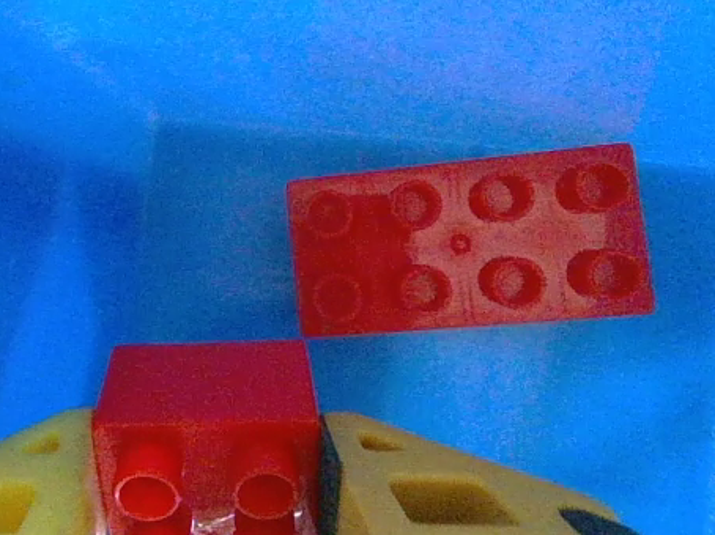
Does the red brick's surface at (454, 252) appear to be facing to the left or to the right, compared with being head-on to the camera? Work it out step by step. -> Normal (right, down, forward): [0.09, 0.03, -1.00]
Result: right
